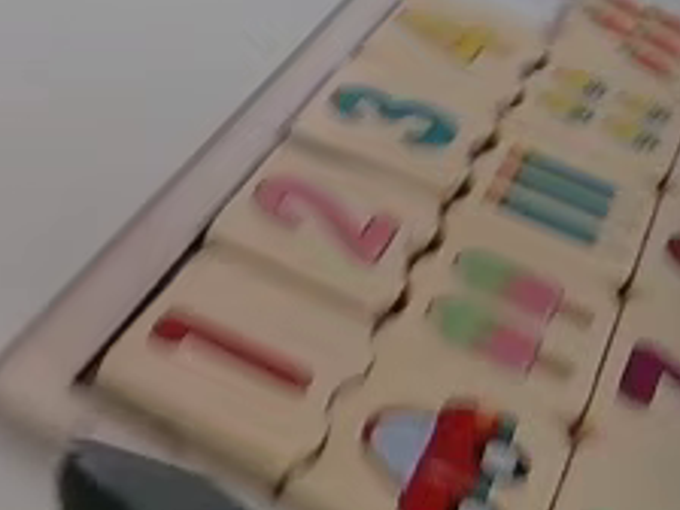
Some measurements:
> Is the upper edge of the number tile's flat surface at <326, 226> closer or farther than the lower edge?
farther
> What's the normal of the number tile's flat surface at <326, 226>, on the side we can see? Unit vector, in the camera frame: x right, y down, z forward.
(0.32, -0.77, -0.55)
